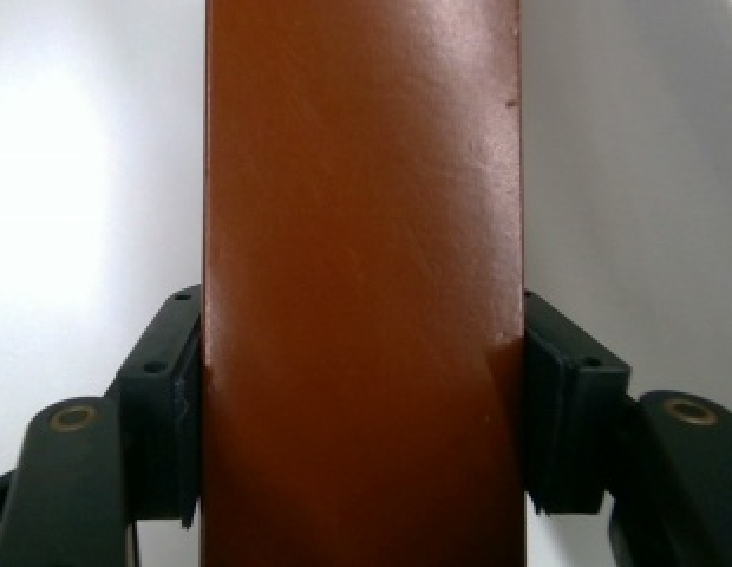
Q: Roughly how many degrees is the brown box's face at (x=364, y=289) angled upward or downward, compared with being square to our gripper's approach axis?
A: Up by 22°.
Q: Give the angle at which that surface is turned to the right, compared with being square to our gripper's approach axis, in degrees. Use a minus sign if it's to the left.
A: 1
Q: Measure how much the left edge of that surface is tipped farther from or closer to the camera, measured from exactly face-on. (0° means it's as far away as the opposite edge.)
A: Closer by 8°.
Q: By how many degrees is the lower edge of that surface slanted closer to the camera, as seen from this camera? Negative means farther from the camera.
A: 3
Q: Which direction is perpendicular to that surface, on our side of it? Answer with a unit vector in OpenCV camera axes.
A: (0.14, -0.07, -0.99)
